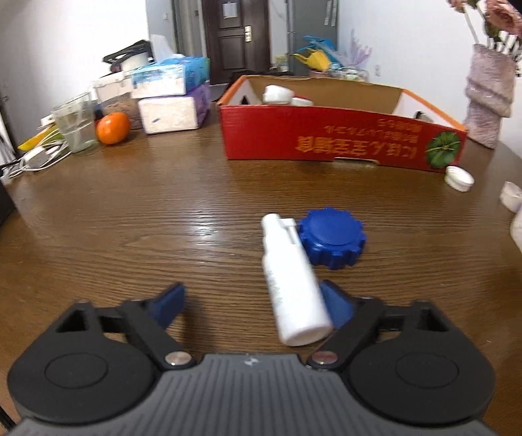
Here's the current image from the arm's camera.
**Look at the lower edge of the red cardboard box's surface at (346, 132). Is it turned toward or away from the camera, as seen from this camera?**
Away

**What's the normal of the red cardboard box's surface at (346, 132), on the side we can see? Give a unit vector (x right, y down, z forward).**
x=-0.06, y=0.71, z=-0.70

